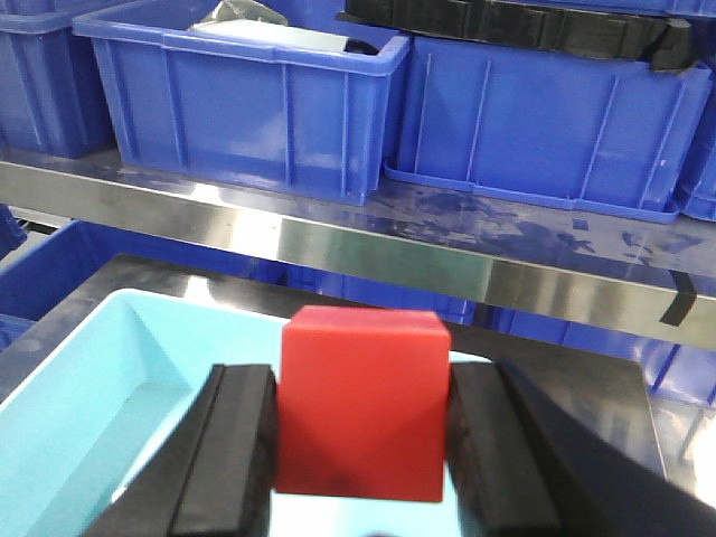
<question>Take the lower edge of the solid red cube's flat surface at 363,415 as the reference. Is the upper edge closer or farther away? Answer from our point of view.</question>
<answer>Closer.</answer>
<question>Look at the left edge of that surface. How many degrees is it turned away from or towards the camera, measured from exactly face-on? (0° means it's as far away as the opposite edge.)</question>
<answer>5° towards.</answer>
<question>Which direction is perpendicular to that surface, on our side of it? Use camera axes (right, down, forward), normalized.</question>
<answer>x=0.07, y=0.25, z=-0.96</answer>
